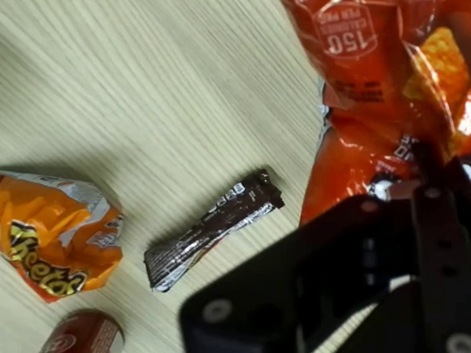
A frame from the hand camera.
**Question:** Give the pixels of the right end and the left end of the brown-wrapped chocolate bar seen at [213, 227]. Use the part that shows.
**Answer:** [273, 180] and [145, 281]

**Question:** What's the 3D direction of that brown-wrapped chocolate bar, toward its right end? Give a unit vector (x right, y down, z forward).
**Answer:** x=0.77, y=-0.61, z=-0.16

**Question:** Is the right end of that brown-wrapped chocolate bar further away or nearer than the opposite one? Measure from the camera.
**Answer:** nearer

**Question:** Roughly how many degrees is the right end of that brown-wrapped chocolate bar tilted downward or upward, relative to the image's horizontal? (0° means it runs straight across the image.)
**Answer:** up by 38 degrees

